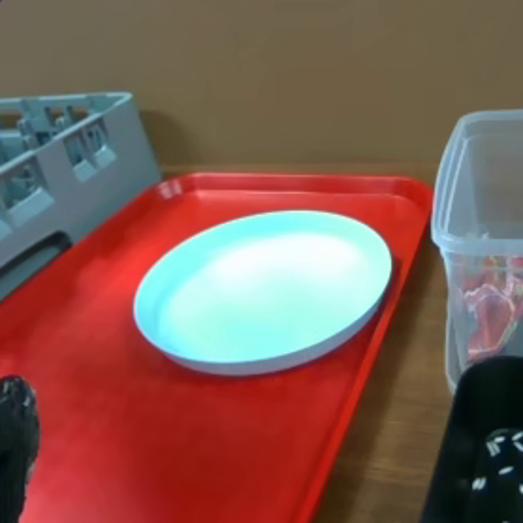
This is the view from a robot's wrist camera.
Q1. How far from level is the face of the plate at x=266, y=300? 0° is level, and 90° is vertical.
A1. 0°

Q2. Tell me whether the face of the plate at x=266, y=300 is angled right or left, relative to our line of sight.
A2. Left

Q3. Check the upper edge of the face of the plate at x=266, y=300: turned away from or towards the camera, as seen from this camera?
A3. Away

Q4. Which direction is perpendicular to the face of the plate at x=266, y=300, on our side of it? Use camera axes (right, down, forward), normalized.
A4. [-0.19, -0.83, -0.52]

